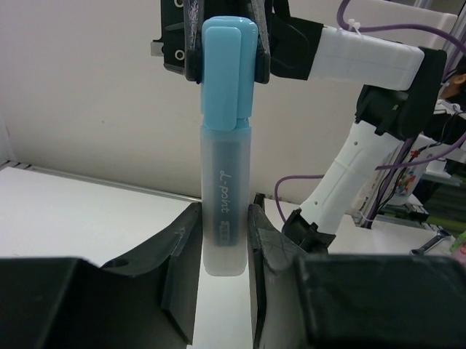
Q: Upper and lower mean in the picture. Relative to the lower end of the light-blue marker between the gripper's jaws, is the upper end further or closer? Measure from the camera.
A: closer
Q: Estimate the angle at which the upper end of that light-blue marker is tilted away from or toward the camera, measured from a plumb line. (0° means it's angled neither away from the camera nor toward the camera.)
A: 4 deg away
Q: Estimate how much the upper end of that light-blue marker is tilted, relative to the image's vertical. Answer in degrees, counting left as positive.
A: -1
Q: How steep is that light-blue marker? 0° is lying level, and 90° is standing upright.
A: 79 deg
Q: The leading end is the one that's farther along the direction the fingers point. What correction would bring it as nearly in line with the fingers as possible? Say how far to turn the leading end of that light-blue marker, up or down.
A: turn it 63 deg down
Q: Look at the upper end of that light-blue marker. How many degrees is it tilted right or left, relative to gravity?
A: 11 deg left
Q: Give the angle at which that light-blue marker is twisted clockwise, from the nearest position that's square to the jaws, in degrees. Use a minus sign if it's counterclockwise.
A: 2
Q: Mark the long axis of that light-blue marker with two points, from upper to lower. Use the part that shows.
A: <228, 16> and <224, 275>
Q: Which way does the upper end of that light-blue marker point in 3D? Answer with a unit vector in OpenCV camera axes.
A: (0.02, -0.92, -0.39)
